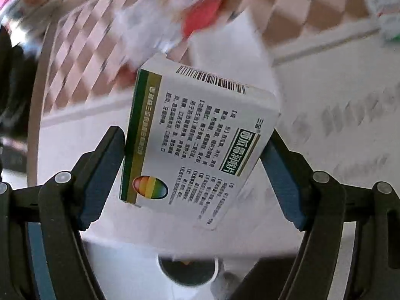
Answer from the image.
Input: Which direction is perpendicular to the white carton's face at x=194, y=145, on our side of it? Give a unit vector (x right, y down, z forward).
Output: (-0.11, 0.52, -0.85)
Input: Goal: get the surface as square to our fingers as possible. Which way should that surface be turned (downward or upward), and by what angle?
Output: Turn it 3° downward
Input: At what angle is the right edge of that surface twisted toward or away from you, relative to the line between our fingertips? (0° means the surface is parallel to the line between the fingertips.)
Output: 8° toward me
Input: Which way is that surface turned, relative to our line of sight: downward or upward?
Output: Downward
